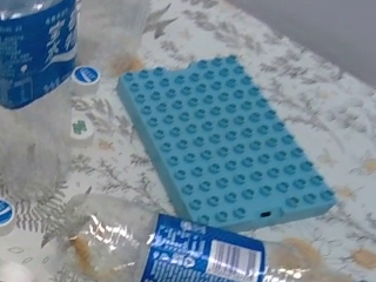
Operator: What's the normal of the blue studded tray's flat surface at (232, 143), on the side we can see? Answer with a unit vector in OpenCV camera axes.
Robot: (0.27, -0.66, -0.70)
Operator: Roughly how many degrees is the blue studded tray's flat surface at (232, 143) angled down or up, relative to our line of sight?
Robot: 44° up
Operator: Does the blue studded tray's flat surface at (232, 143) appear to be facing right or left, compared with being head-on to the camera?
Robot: right
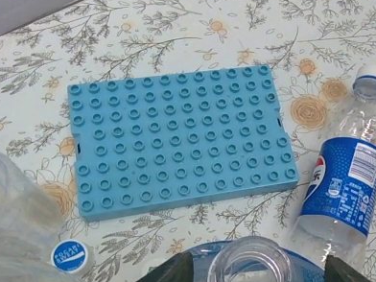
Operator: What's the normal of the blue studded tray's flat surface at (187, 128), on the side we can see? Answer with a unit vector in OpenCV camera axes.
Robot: (-0.04, -0.47, -0.88)
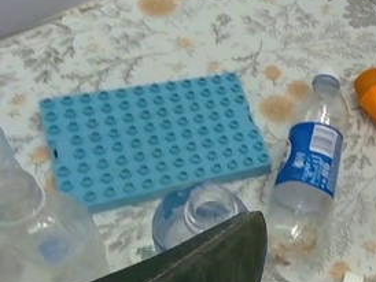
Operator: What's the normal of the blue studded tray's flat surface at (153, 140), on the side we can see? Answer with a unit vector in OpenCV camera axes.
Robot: (-0.01, -0.56, -0.83)
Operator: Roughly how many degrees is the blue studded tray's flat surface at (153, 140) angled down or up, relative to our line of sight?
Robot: 34° up
